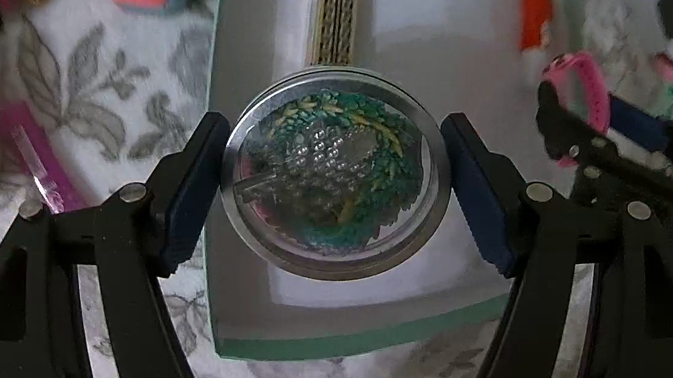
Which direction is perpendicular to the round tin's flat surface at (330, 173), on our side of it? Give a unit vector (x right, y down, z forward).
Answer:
(-0.10, 0.30, -0.95)
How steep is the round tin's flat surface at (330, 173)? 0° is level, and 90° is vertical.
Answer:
24°.
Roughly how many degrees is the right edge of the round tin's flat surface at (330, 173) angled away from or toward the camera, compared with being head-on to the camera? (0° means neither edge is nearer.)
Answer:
7° toward the camera.
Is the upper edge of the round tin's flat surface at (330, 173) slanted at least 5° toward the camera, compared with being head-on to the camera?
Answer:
Yes.
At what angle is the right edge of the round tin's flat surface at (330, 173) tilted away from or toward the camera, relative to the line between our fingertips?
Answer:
7° toward the camera.
